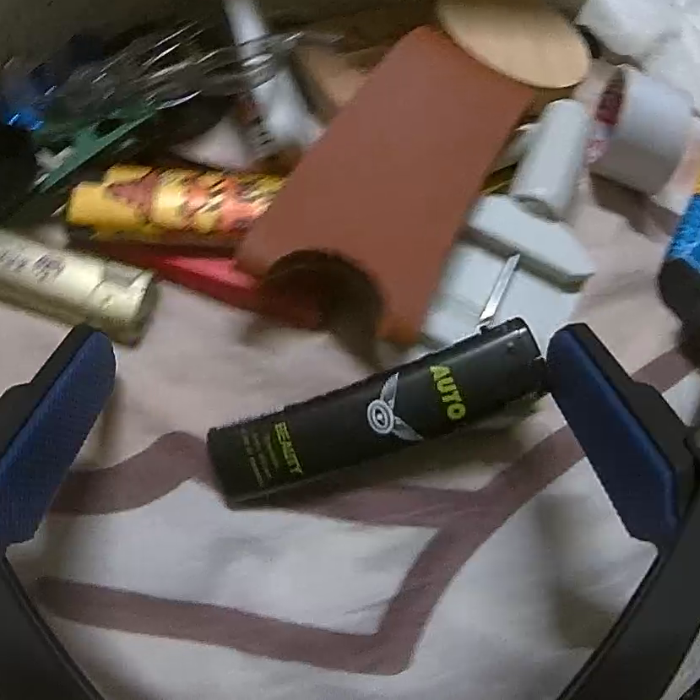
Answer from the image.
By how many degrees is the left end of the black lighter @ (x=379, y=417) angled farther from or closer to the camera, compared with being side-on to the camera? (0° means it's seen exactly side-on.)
farther by 4°

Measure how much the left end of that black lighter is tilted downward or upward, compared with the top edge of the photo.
down by 21°

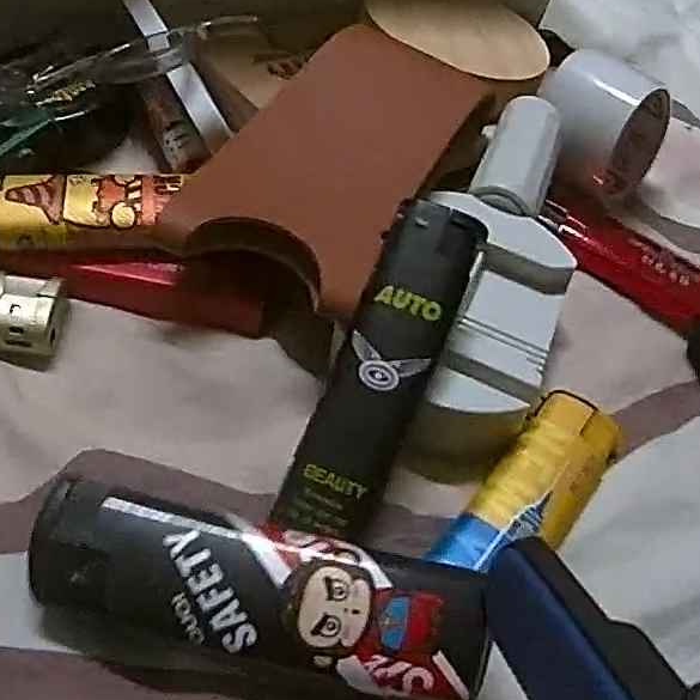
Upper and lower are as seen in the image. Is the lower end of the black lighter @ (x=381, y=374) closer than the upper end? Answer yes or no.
yes

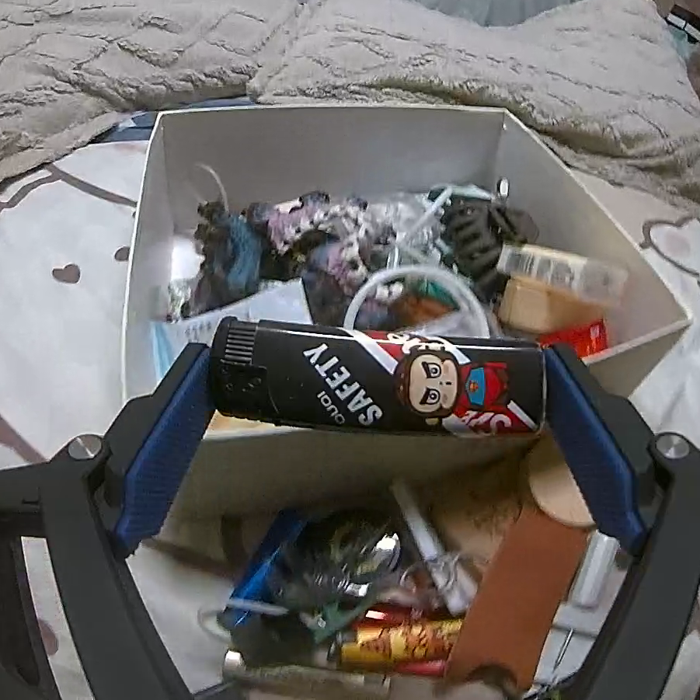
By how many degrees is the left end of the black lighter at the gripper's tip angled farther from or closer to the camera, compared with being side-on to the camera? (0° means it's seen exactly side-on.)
0°

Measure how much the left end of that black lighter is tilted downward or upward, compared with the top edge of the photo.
up by 6°

